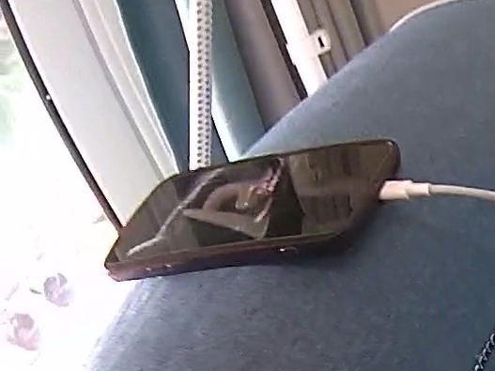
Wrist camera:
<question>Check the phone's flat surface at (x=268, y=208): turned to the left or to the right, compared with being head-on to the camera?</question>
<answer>To the left.</answer>
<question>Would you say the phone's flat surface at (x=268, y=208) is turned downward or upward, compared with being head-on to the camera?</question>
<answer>Upward.</answer>
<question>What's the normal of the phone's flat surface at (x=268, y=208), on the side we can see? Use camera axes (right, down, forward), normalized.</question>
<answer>(-0.40, -0.79, -0.47)</answer>
